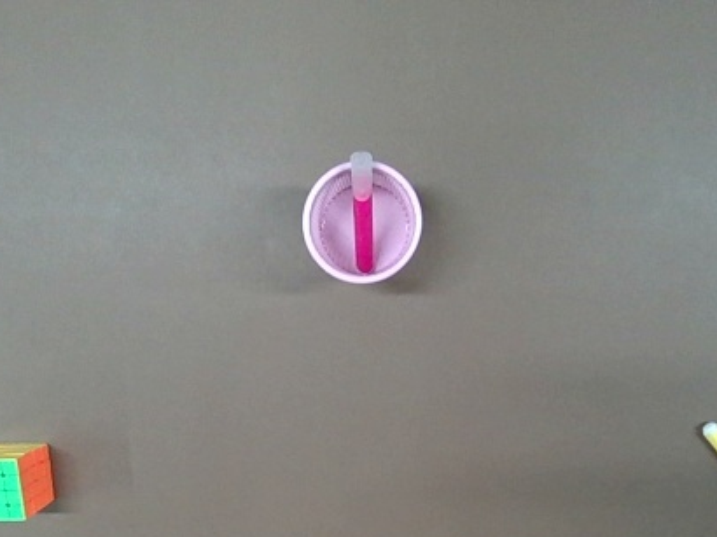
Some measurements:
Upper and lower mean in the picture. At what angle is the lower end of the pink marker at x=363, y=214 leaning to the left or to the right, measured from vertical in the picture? to the right by 2°
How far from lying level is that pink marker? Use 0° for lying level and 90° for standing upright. 53°
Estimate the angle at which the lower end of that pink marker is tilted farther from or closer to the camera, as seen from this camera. farther from the camera by 49°
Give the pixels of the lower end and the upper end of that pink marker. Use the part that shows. x=365, y=273 and x=361, y=152
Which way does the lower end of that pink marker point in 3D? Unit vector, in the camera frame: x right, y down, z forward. [0.03, 0.60, 0.80]
